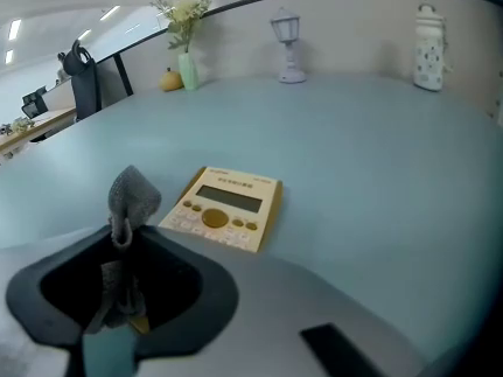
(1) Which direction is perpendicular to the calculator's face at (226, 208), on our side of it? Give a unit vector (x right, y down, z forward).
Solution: (0.03, -0.70, -0.72)
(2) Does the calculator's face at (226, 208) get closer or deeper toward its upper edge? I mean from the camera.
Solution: deeper
